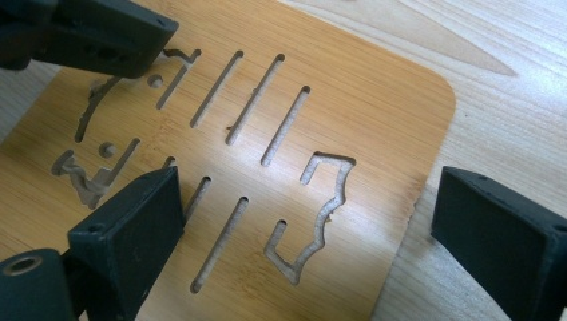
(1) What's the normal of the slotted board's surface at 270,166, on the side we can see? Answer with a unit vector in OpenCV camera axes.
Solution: [0.00, -0.23, -0.97]
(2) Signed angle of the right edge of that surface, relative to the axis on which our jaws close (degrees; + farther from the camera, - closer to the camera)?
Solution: 0
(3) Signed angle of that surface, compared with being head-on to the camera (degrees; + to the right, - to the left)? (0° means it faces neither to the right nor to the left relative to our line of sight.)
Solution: -2
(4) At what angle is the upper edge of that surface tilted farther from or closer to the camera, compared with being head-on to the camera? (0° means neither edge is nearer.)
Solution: farther by 12 degrees
